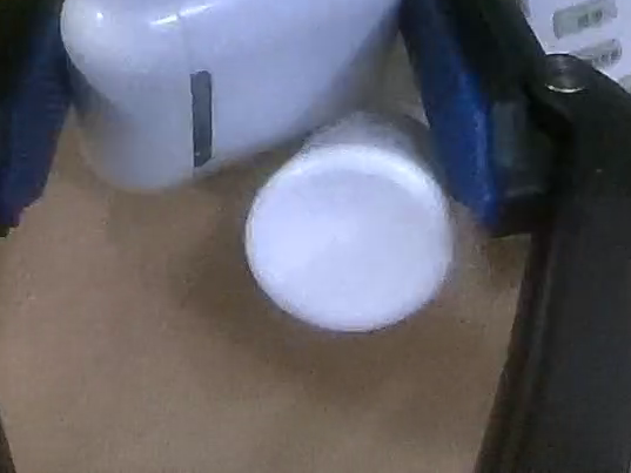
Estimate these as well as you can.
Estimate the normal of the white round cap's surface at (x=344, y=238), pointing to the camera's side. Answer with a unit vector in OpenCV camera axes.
[-0.13, 0.36, -0.93]
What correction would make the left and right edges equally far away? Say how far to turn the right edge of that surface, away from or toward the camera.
Turn it away from the camera by 5 degrees.
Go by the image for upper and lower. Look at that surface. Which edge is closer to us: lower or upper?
Upper.
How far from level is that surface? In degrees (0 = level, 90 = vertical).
19 degrees.
